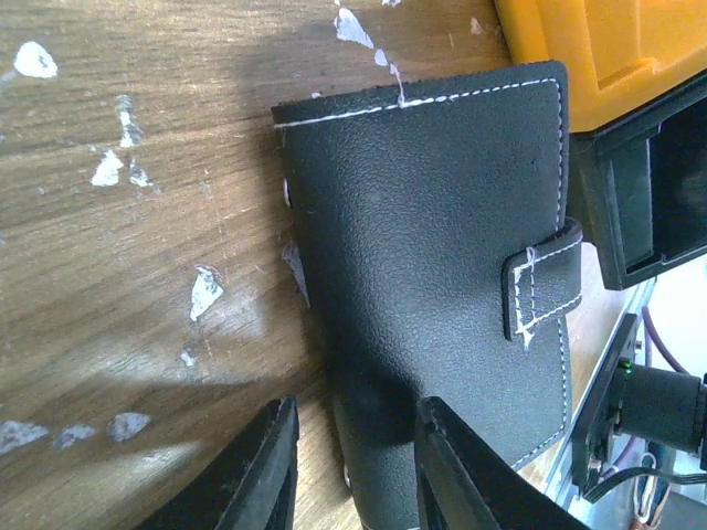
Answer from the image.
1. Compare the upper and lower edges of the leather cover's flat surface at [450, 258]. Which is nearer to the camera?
Upper
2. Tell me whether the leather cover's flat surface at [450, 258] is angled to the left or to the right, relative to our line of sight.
Right
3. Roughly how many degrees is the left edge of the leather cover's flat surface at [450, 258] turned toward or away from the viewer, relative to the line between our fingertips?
Toward by 29°
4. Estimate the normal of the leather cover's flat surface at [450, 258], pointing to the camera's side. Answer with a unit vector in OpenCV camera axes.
x=0.49, y=0.23, z=-0.84
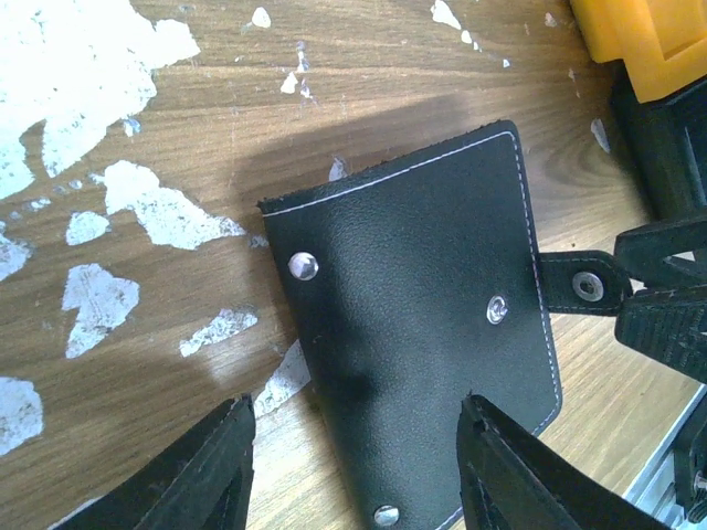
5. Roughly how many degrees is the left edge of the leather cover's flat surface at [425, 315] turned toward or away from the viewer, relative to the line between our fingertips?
Toward by 31°
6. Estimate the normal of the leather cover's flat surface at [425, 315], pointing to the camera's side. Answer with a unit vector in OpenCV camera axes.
x=0.51, y=0.10, z=-0.86
